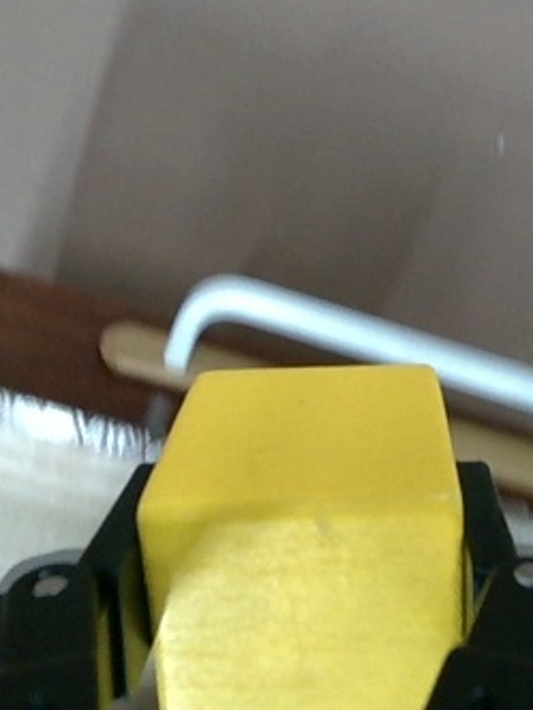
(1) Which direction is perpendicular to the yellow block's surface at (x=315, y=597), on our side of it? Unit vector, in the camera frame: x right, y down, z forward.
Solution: [-0.14, 0.35, -0.93]
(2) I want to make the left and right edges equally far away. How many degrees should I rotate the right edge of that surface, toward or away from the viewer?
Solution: turn it 6 degrees away from the viewer
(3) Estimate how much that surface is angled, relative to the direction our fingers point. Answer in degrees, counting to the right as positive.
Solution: -2
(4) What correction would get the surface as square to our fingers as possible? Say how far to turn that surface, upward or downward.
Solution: turn it 3 degrees up
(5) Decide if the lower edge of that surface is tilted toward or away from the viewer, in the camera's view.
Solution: away
